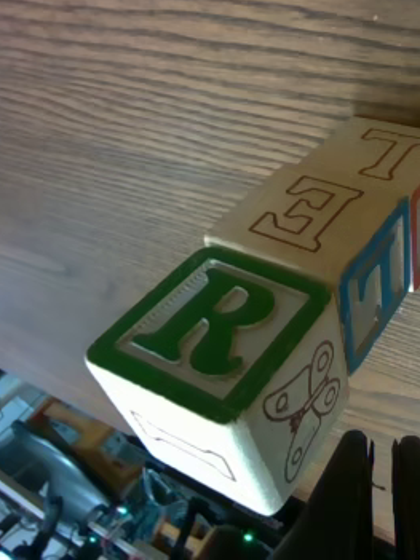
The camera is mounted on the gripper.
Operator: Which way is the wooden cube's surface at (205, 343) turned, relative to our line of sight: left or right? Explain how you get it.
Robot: Normal (right, down, forward): x=-0.25, y=-0.67, z=-0.70
Result: left
